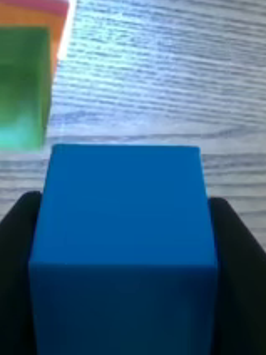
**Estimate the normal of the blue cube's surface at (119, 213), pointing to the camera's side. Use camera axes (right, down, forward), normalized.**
x=0.03, y=-0.71, z=-0.70

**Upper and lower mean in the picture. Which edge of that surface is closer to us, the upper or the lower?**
Lower.

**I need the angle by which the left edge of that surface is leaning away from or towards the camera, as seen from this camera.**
Towards by 1°.

